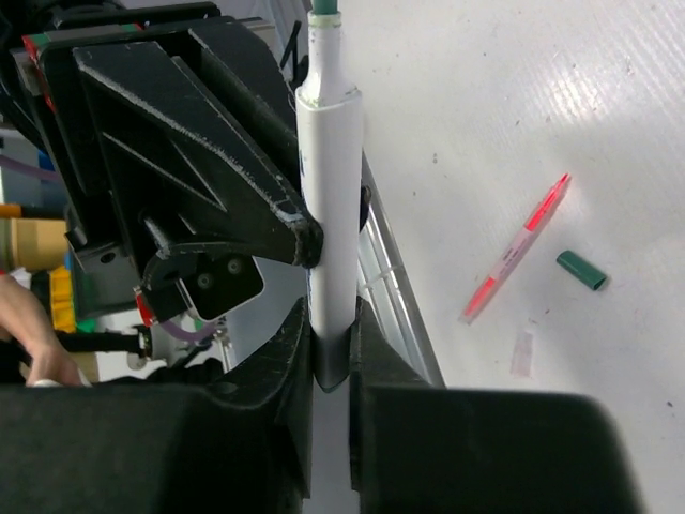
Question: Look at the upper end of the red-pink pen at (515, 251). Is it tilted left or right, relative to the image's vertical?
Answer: Right.

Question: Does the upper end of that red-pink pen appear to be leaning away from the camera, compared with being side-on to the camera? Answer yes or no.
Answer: No.

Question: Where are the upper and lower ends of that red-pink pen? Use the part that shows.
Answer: (570, 175) and (464, 322)

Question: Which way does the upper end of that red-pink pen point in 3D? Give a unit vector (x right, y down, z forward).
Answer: x=0.32, y=-0.75, z=-0.59

